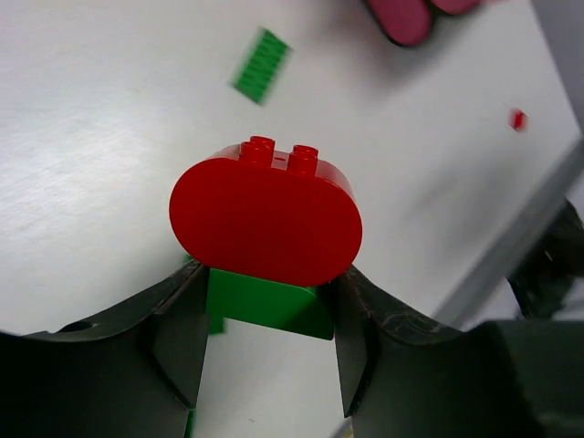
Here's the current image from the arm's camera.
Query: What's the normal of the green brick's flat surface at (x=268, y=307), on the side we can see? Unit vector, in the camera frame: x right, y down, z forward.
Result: [-0.06, 0.37, -0.93]
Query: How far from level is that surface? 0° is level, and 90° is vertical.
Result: 41°
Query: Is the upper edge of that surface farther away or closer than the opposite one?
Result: closer
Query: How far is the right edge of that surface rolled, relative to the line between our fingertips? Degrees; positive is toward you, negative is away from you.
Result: 4
